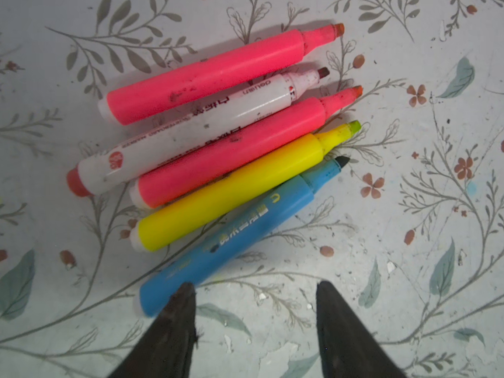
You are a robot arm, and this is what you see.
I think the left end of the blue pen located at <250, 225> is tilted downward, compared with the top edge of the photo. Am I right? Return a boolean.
True
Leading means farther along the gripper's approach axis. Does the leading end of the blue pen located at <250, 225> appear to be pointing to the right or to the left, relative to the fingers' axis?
To the right.
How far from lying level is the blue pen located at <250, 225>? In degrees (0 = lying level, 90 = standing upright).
1°.
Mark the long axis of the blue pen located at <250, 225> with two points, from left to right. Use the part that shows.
<136, 307> and <346, 155>
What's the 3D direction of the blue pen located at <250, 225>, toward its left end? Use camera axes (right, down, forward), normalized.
(-0.84, 0.55, -0.01)
